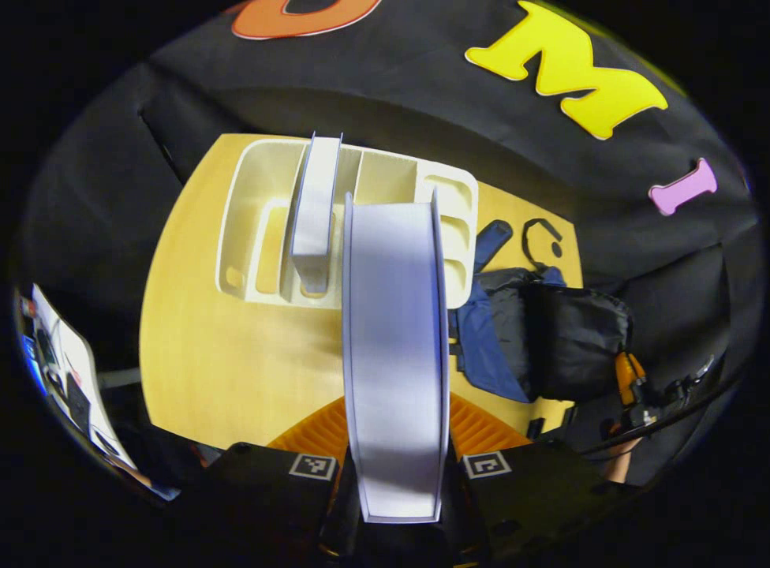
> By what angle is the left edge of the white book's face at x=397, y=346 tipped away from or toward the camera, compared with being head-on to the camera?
4° toward
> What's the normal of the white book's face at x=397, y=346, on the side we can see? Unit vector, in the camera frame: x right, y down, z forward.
(0.01, -0.21, -0.98)
